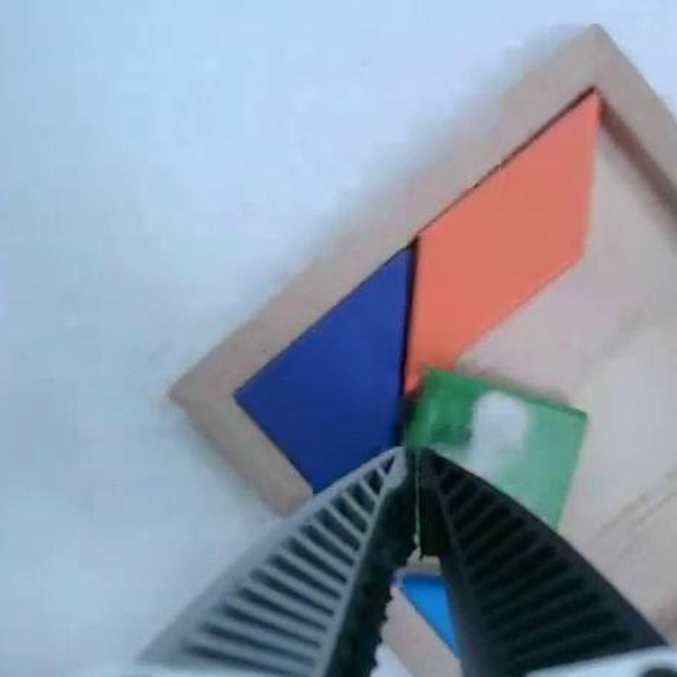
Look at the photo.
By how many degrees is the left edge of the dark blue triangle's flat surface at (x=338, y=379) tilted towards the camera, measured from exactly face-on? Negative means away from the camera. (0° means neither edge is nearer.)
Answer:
-5
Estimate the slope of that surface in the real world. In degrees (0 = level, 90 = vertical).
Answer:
4°.
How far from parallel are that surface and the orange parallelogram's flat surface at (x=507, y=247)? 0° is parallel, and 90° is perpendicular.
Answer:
2°.
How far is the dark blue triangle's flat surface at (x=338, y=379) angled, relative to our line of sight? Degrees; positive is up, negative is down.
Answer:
-5
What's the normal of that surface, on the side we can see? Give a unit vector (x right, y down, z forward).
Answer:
x=-0.09, y=0.02, z=-1.00
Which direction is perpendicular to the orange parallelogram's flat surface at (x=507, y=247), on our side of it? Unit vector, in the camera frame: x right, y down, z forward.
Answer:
x=-0.06, y=0.03, z=-1.00
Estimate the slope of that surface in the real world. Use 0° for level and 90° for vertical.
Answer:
6°.
